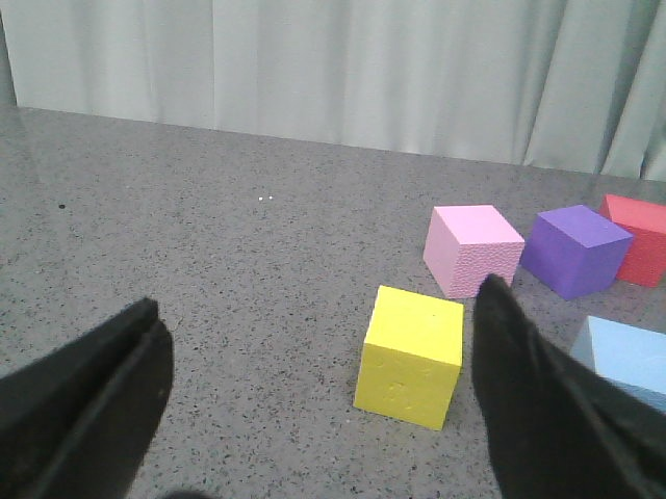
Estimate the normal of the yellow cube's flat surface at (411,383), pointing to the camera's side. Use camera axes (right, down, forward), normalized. x=-0.25, y=0.54, z=-0.81
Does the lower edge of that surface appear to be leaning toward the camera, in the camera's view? no
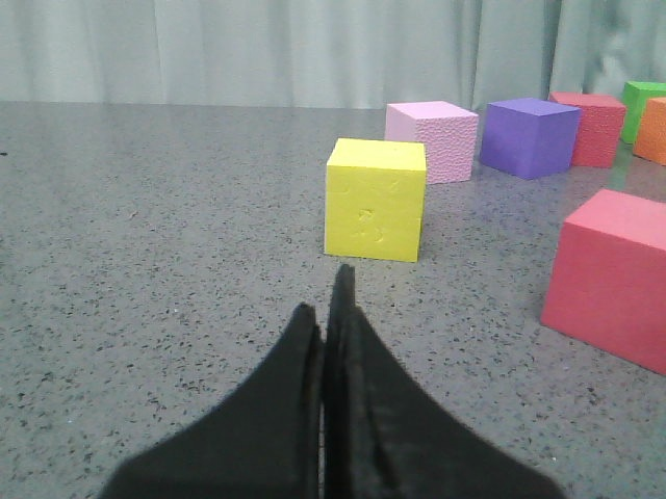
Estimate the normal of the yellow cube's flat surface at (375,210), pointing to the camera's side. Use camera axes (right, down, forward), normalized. x=-0.14, y=0.46, z=-0.88
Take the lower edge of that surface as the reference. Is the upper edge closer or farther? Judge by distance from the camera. closer
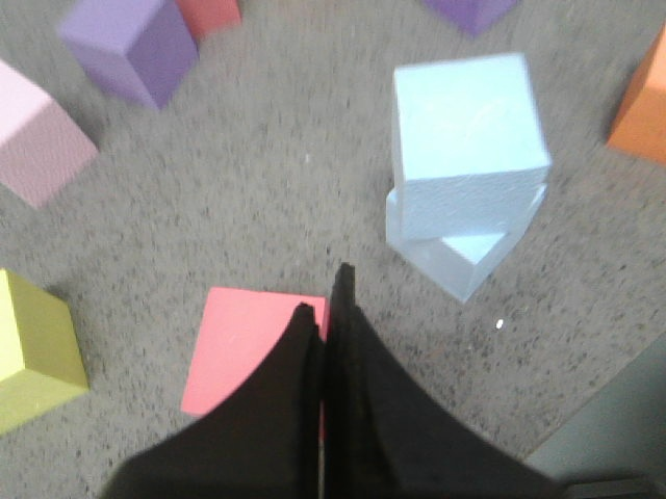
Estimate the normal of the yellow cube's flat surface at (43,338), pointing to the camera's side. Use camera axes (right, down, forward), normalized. x=0.90, y=-0.43, z=0.10
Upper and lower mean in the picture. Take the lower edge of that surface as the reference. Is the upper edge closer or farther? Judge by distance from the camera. farther
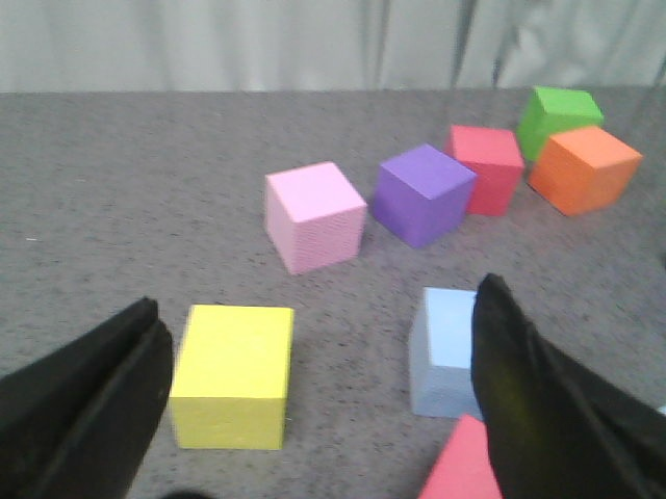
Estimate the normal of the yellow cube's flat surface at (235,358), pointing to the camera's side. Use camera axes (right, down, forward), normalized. x=0.07, y=-0.71, z=-0.70
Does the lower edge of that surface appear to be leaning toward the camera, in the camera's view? yes
